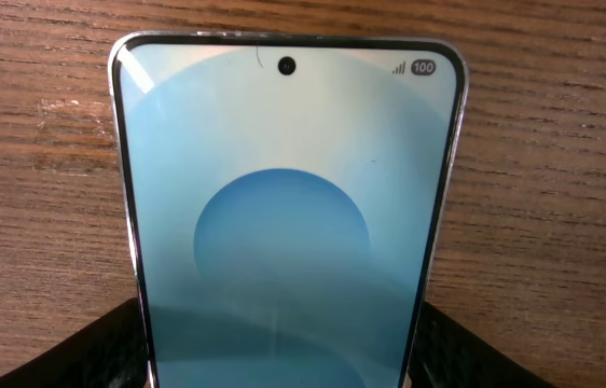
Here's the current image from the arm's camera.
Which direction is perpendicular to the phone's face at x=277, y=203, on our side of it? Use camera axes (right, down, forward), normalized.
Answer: (0.06, 0.34, -0.94)
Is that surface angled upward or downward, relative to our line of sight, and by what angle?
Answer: Downward by 21°.
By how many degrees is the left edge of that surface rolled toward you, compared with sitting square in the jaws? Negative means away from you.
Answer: 0
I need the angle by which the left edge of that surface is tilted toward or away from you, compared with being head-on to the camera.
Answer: 0°.
